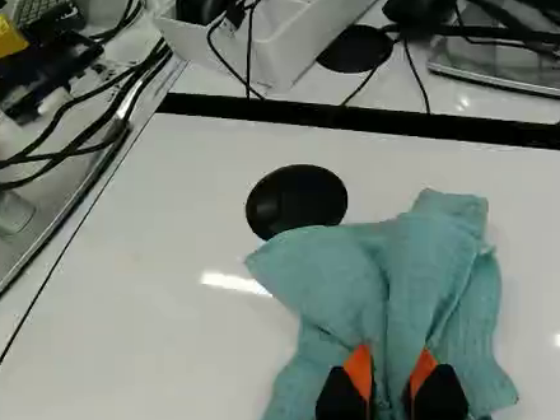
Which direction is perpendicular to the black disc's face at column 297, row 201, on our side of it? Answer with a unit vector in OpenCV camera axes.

x=-0.31, y=-0.61, z=-0.73

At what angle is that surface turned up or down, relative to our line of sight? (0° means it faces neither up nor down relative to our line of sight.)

41 degrees up

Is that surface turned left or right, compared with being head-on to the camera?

left

